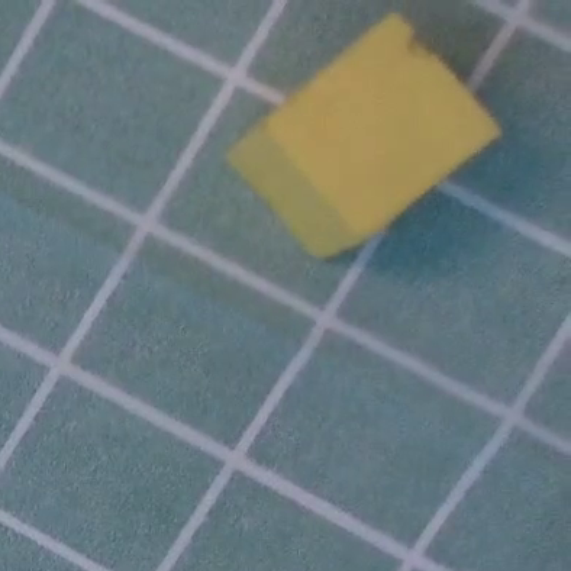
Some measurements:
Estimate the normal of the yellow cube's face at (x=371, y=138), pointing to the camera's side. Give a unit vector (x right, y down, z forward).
(0.22, -0.10, -0.97)

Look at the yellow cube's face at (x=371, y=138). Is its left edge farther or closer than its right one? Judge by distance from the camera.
Closer.

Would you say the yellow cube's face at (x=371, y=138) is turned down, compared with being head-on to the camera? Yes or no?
No.

